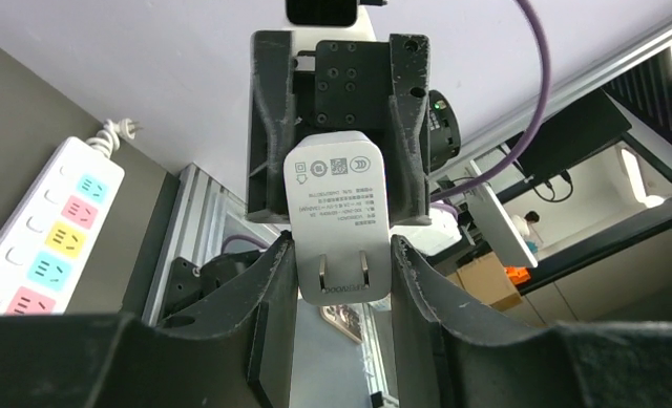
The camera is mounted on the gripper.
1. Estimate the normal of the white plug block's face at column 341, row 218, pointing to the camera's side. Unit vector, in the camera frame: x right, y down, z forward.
x=-0.03, y=0.20, z=-0.98
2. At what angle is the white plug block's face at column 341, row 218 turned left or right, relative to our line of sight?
1° left
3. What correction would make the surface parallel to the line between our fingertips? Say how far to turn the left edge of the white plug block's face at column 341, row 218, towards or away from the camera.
0°
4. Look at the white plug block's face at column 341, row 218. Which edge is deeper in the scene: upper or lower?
lower
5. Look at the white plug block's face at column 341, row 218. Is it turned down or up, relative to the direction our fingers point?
up
